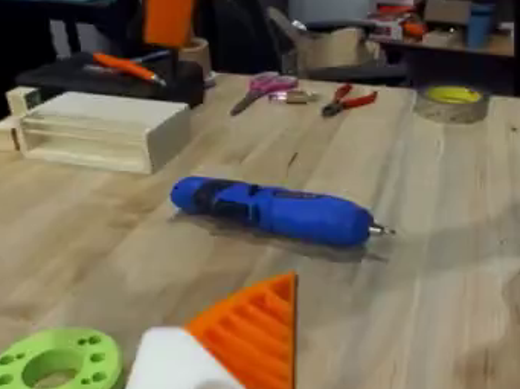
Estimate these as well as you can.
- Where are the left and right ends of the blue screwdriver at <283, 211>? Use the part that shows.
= <171, 190> and <394, 232>
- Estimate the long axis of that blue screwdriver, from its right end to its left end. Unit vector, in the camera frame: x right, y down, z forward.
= x=-0.90, y=-0.16, z=0.42
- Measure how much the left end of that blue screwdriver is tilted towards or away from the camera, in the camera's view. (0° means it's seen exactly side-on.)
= away by 23°
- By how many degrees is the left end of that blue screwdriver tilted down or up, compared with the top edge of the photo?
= up by 11°
